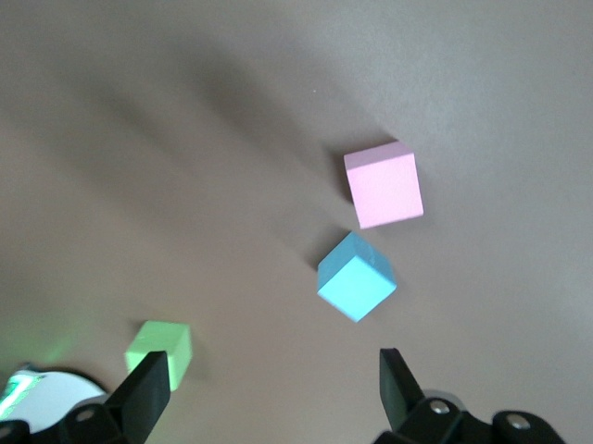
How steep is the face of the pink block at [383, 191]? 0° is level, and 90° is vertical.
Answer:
1°.
